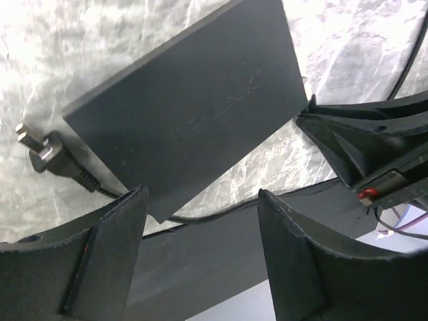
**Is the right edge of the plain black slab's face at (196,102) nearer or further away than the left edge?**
further away

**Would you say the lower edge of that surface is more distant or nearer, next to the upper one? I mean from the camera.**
more distant

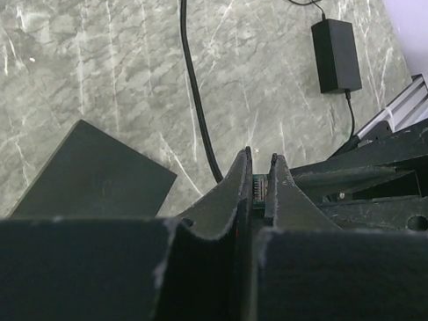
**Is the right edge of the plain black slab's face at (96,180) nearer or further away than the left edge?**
further away

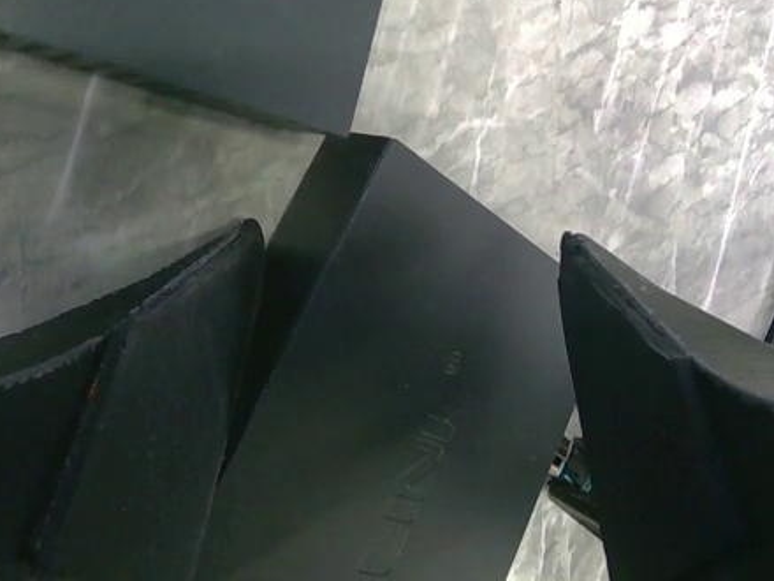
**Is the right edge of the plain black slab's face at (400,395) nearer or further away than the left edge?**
further away

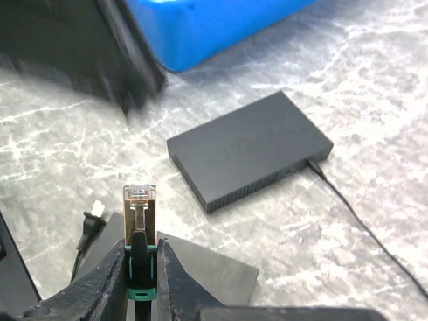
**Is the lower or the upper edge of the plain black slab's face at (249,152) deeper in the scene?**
upper

